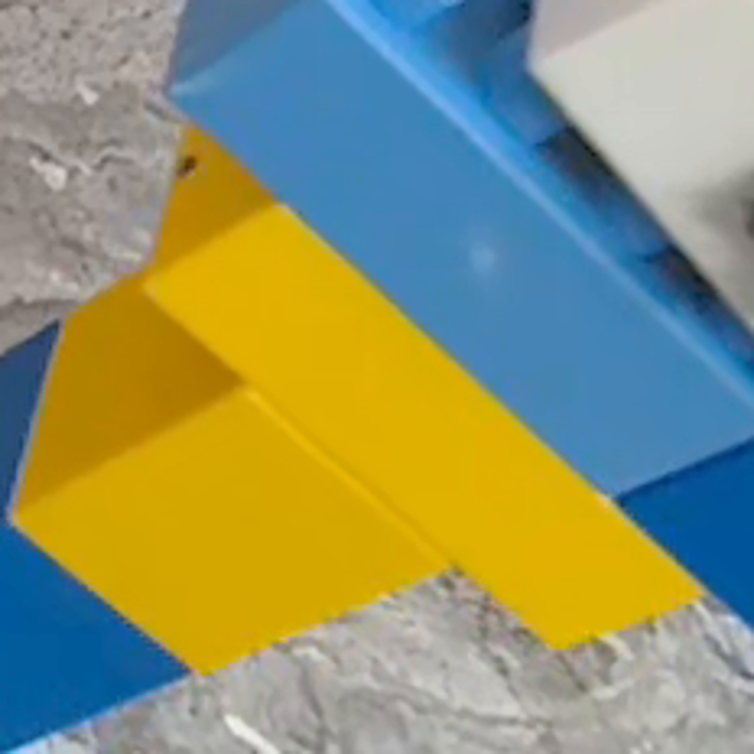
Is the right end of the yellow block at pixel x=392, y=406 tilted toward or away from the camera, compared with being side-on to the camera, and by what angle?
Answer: 23° away
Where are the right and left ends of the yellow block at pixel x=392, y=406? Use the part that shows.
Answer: x=651, y=643 and x=151, y=186
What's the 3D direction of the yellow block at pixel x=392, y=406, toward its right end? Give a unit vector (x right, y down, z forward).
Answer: (0.69, 0.62, 0.37)
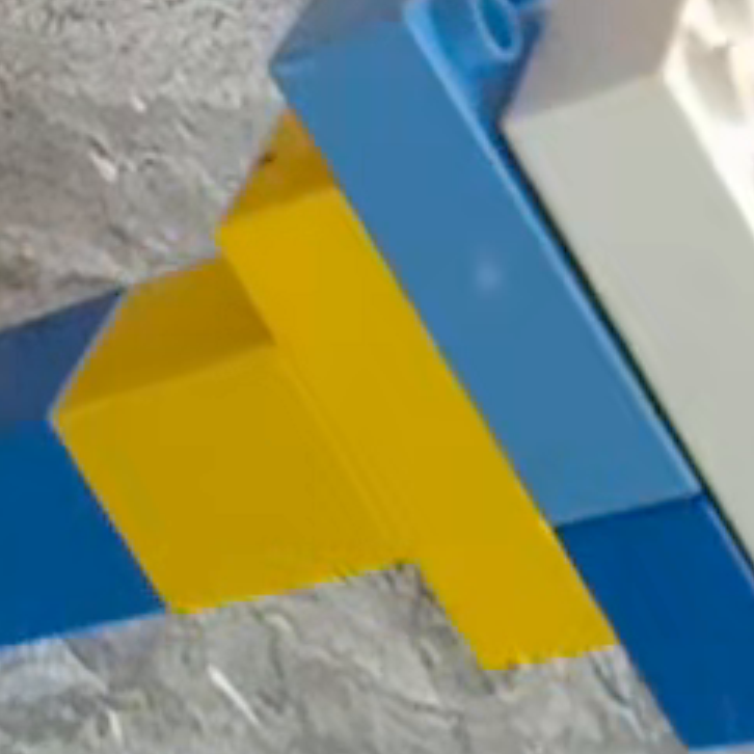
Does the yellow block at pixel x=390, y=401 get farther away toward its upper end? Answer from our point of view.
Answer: No
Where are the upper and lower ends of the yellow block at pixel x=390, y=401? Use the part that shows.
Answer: x=237, y=151 and x=557, y=677
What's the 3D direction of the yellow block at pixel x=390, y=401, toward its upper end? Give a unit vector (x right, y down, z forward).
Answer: (-0.49, -0.81, -0.33)
